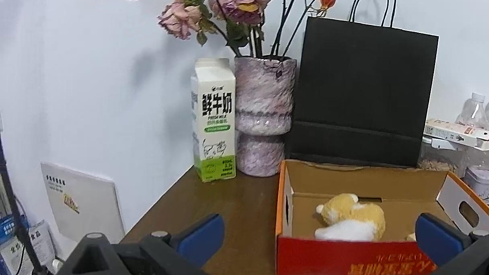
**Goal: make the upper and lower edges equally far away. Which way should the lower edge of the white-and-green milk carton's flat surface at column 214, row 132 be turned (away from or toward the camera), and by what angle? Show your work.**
Normal (right, down, forward): x=0.36, y=0.29, z=-0.89
Result: turn it 17 degrees toward the camera

